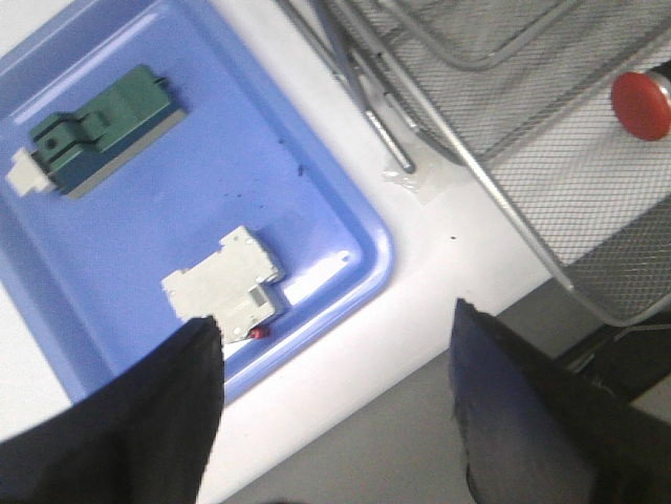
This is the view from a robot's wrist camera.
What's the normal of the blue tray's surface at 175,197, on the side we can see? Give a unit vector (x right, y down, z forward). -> (-0.13, -0.09, -0.99)
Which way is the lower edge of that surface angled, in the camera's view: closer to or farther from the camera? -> closer to the camera
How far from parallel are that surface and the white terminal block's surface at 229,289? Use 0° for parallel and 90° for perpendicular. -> 0°
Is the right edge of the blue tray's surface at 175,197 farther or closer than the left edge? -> closer
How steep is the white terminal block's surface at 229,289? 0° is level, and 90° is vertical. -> 0°
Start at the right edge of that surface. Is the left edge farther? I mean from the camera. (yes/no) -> yes
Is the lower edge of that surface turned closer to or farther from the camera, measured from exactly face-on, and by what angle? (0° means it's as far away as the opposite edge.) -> 1° closer to the camera
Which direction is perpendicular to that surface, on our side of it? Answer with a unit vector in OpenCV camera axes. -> (-0.12, -0.09, -0.99)
